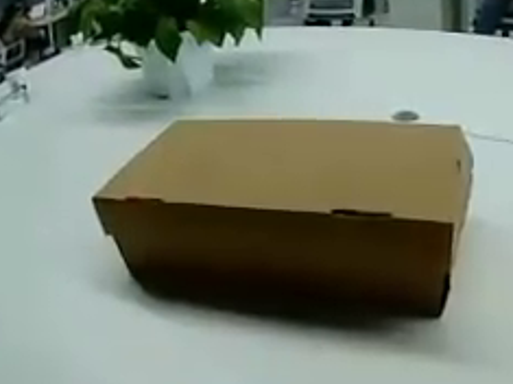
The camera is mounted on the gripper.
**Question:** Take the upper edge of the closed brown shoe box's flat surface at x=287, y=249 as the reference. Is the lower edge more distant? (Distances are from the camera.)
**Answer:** yes

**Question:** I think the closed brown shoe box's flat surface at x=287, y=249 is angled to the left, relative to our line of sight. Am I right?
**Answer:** yes

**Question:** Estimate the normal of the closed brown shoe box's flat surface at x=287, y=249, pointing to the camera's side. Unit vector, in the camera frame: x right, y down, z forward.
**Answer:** x=-0.37, y=0.55, z=-0.75

